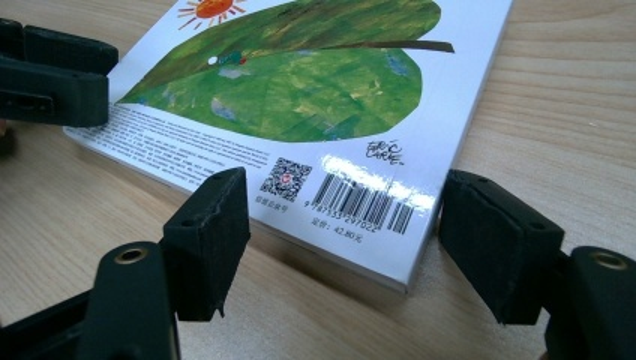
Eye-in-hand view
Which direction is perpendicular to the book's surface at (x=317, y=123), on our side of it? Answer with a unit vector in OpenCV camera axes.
x=-0.23, y=-0.46, z=-0.86

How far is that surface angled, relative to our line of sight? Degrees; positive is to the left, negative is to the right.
17

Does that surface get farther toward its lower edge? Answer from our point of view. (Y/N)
N

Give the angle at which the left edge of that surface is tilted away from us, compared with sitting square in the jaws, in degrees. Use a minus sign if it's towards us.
14

